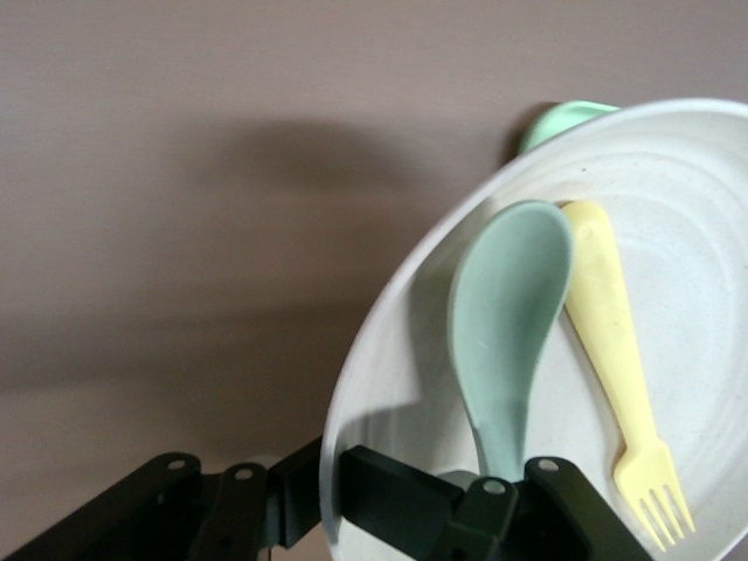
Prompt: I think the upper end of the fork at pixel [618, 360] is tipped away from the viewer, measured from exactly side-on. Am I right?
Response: No

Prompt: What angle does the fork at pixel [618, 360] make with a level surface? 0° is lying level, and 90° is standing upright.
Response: 5°

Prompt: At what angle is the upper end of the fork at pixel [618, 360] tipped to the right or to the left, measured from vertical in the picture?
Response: Left by 15°

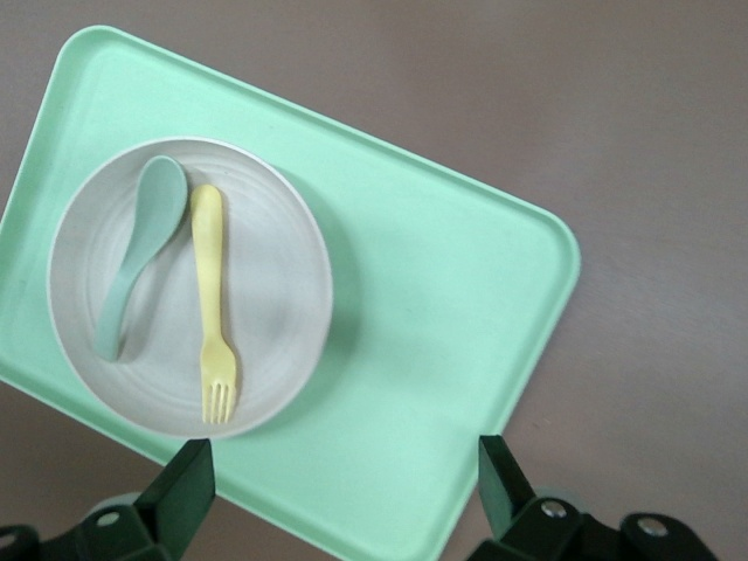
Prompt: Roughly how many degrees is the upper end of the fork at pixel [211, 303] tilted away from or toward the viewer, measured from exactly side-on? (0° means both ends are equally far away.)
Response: Toward by 6°

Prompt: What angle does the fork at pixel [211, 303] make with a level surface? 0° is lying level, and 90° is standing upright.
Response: 2°

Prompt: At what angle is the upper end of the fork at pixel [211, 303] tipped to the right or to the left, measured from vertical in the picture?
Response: Left by 5°

